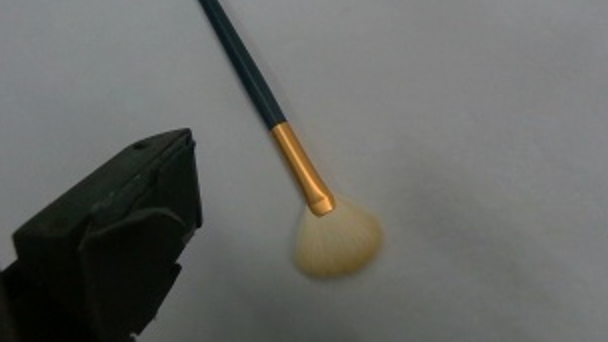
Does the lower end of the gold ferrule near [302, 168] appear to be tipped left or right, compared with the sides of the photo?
right
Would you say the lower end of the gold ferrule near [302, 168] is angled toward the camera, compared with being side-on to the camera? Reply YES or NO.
YES
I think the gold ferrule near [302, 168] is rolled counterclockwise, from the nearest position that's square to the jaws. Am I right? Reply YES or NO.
YES
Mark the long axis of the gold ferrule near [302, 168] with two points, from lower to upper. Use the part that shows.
[327, 213] and [278, 124]
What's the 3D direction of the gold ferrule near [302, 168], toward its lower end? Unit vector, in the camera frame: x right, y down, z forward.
x=0.47, y=0.87, z=-0.16
